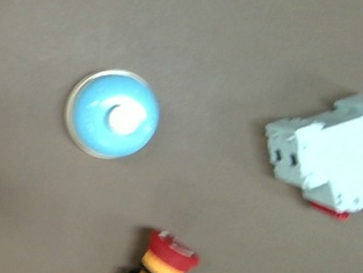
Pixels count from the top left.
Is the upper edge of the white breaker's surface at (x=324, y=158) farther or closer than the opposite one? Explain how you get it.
Normal (right, down, forward): [0.36, 0.15, -0.92]
Result: closer
